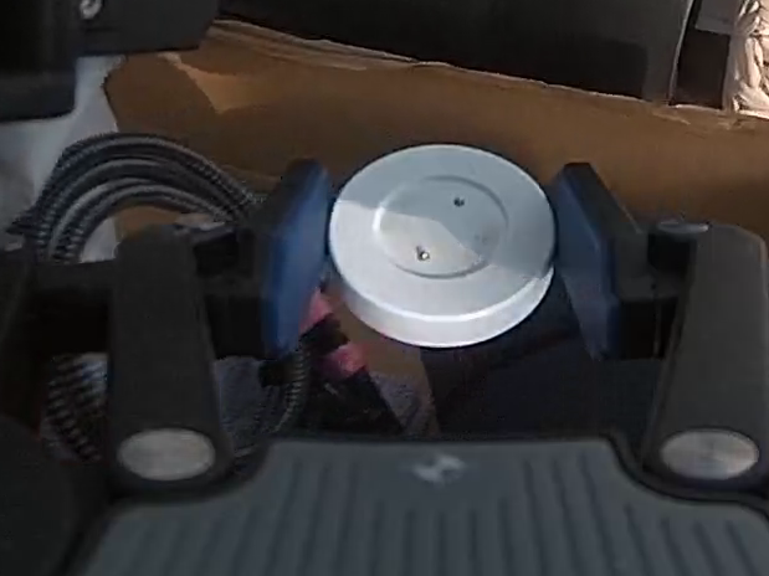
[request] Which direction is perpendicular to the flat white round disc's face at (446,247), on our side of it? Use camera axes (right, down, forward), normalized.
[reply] [-0.06, -0.56, -0.83]
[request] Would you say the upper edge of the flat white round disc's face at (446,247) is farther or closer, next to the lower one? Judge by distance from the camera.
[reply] farther
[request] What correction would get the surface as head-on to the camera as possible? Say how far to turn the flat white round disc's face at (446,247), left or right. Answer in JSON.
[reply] {"turn": "right", "degrees": 1}
